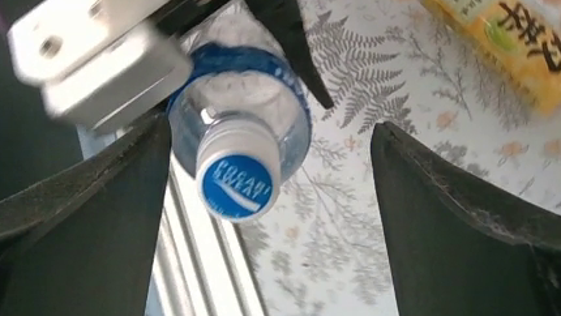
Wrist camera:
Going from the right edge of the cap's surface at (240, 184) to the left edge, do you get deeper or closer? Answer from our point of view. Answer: closer
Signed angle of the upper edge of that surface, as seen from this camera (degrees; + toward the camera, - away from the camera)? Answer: 13
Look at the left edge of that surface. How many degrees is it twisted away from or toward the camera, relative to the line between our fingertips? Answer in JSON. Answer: {"direction": "toward", "degrees": 23}
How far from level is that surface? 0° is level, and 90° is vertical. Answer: 41°
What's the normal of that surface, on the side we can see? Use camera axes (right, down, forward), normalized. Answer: [0.40, 0.17, -0.90]
